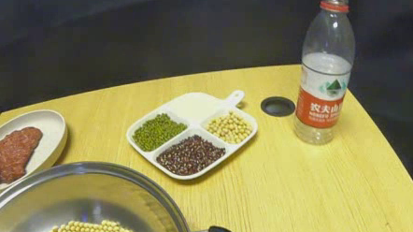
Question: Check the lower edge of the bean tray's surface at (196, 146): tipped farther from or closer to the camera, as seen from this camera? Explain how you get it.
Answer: Normal (right, down, forward): (-0.14, -0.78, -0.60)
Result: Closer.

